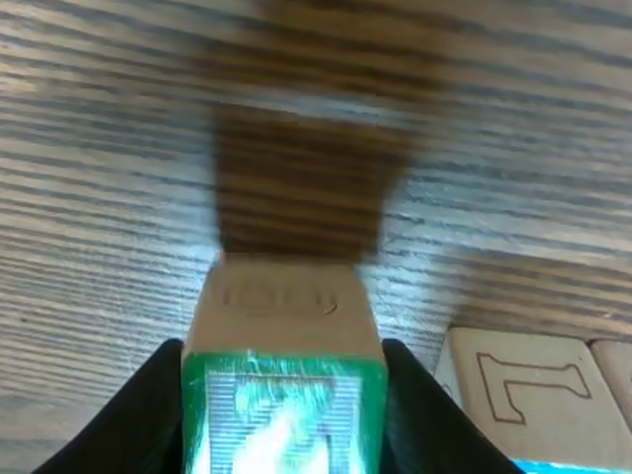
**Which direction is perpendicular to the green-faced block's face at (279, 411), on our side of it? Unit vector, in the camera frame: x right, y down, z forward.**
(0.06, 0.29, -0.96)

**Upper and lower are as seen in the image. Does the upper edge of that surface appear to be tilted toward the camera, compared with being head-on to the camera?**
Yes

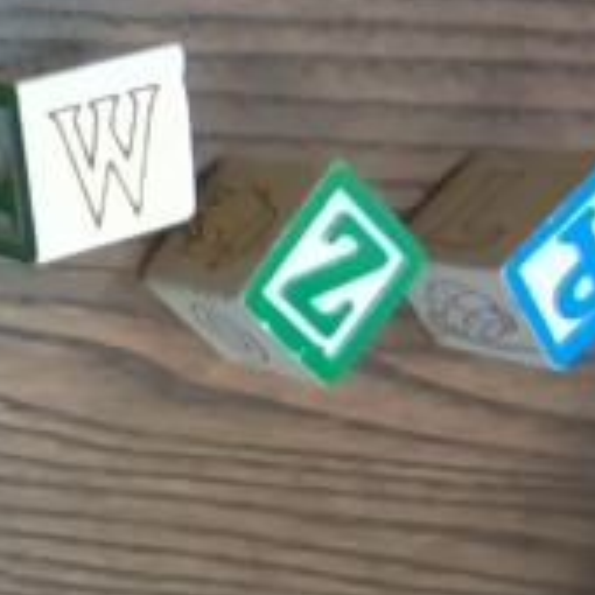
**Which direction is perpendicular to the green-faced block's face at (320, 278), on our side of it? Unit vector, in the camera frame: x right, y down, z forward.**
(0.65, 0.16, -0.74)

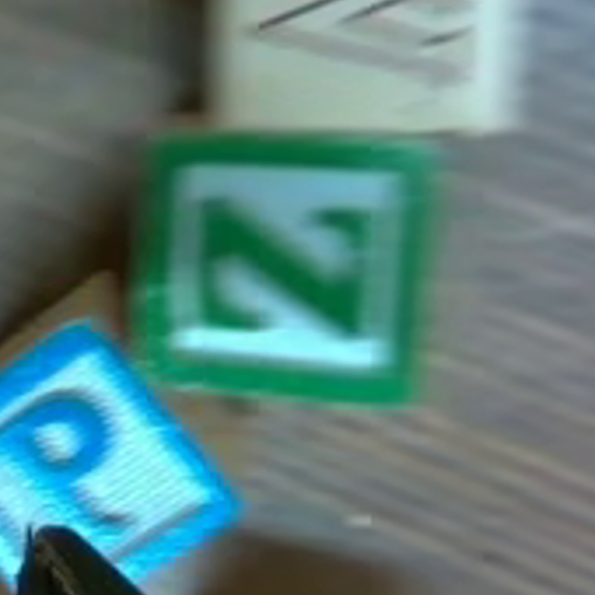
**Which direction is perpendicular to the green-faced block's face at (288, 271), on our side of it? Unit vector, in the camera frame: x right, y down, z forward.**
(0.02, 0.22, -0.98)

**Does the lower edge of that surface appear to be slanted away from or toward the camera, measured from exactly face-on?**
Away

